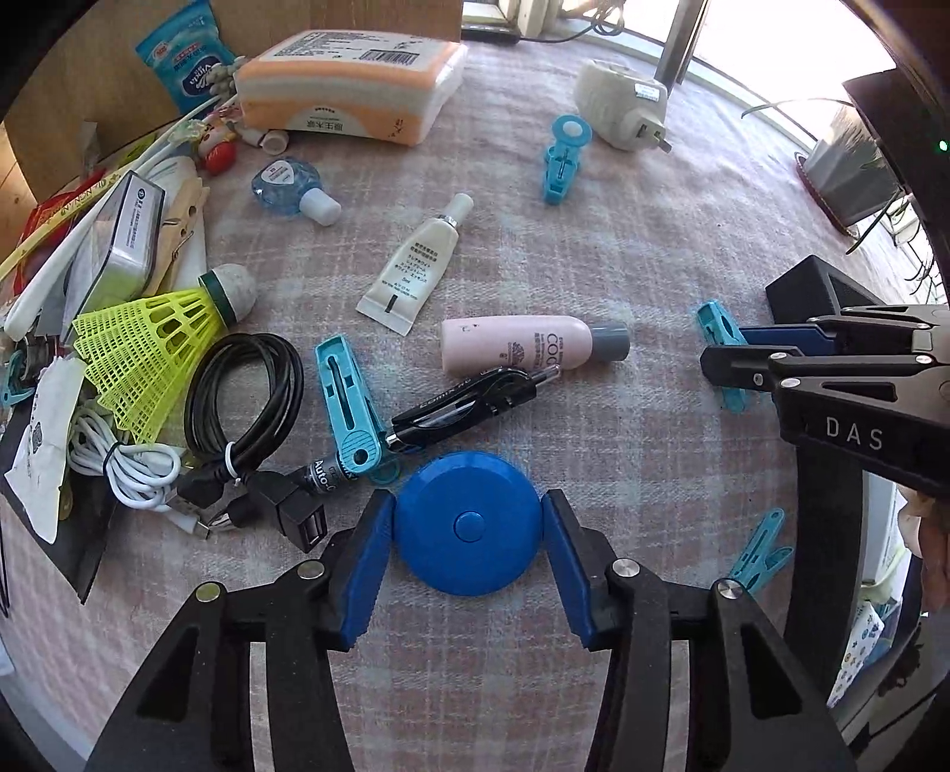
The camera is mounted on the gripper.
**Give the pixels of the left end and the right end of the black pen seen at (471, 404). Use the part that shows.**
(383, 444) and (558, 365)

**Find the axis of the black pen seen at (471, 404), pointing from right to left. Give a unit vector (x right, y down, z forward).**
[-0.91, 0.41, -0.11]

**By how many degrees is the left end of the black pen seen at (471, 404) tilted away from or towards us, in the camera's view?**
Towards by 5 degrees

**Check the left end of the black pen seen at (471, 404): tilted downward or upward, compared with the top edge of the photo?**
Down

